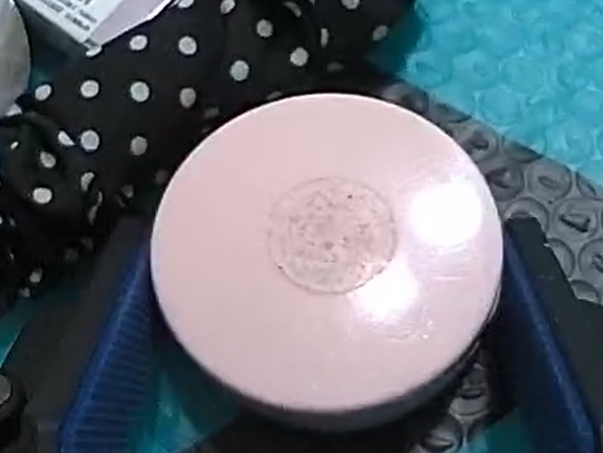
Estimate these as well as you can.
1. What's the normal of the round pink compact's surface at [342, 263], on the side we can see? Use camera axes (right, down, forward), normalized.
x=-0.07, y=-0.36, z=-0.93
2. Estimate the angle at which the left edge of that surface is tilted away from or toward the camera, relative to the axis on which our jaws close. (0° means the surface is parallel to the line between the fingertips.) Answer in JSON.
{"direction": "away", "degrees": 2}
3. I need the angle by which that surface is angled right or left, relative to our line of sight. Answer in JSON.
{"direction": "left", "degrees": 1}
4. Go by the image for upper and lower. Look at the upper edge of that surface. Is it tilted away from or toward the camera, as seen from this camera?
away
